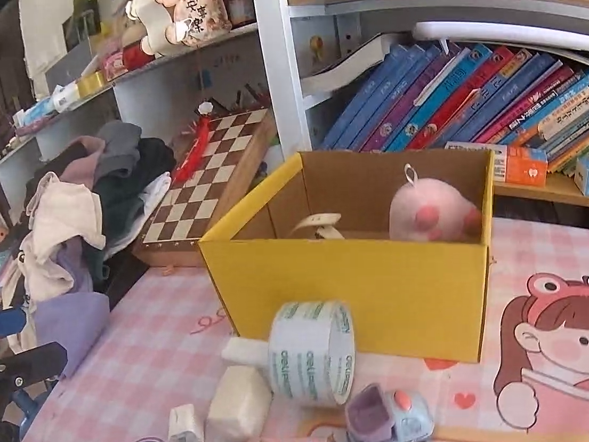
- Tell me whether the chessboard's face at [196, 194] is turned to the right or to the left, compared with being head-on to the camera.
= left
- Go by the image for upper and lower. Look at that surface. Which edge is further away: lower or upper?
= upper
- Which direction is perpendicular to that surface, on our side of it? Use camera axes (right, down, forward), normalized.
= x=-0.39, y=-0.58, z=-0.72
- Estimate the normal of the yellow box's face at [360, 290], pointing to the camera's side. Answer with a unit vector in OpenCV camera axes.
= x=-0.39, y=0.51, z=-0.77
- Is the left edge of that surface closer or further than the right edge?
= further
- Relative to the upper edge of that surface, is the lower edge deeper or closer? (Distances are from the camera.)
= deeper
